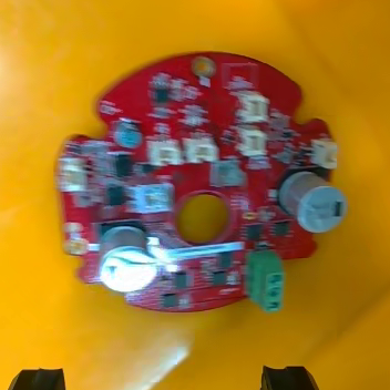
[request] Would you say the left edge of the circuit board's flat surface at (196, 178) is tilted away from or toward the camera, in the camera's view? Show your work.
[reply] Normal (right, down, forward): [0.25, 0.37, -0.90]
Result: Toward the camera.
